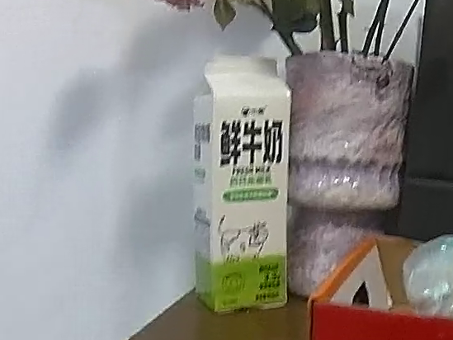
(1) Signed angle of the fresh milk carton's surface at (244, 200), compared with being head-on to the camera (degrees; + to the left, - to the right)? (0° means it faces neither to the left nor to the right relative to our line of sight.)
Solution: -18
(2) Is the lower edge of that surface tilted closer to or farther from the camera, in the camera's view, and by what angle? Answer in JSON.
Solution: {"direction": "farther", "degrees": 7}
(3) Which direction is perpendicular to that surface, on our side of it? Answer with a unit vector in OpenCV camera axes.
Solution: [0.28, 0.06, -0.96]
